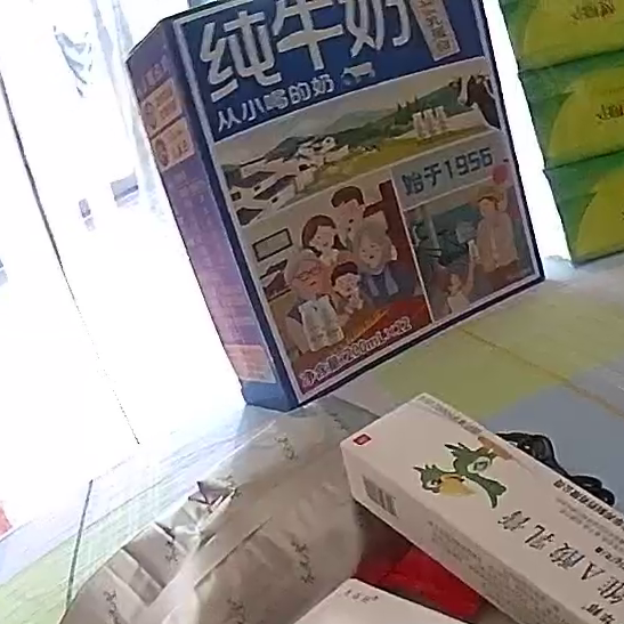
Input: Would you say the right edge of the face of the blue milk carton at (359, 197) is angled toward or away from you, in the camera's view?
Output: Away from me.
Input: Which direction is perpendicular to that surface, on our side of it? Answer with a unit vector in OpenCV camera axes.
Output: [0.42, 0.01, -0.91]
